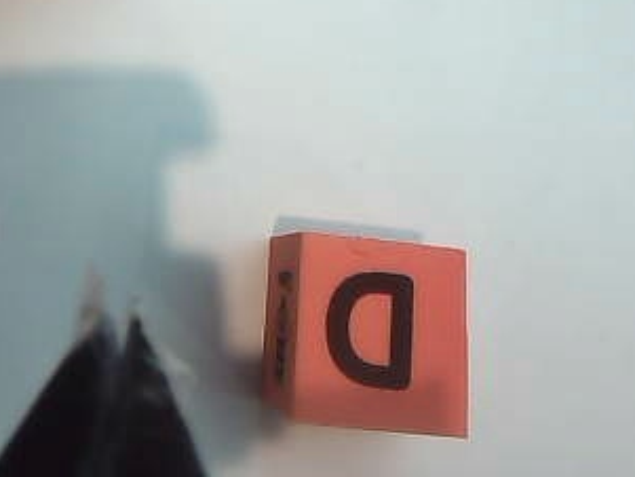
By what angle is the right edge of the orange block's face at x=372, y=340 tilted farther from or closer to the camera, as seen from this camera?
16 degrees farther from the camera.
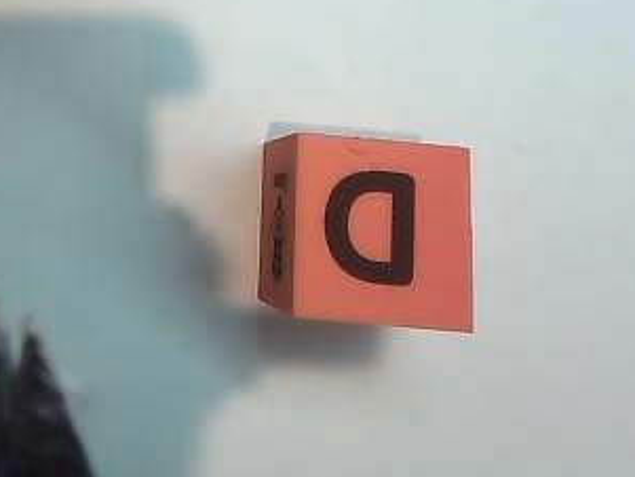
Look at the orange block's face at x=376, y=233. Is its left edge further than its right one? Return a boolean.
False
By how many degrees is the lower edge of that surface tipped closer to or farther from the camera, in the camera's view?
1 degree farther from the camera.
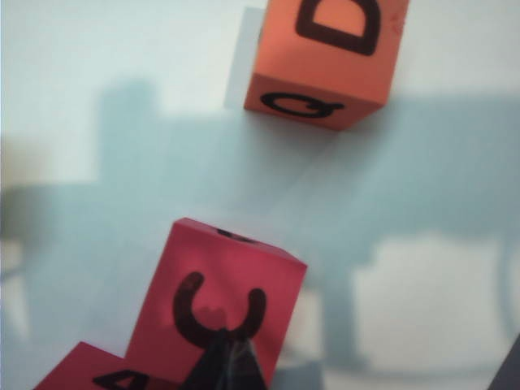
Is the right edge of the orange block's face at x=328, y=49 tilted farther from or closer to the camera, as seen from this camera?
Farther from the camera.
